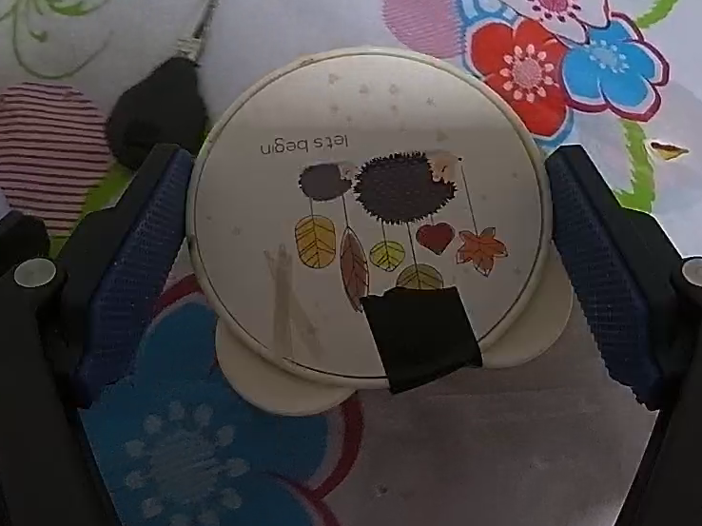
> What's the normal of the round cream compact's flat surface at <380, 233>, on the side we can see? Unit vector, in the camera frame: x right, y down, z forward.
[-0.05, -0.21, -0.98]
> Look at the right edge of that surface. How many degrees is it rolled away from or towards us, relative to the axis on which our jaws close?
1 degree towards
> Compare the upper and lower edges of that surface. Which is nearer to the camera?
lower
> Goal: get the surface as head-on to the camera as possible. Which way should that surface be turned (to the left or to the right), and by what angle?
0 degrees
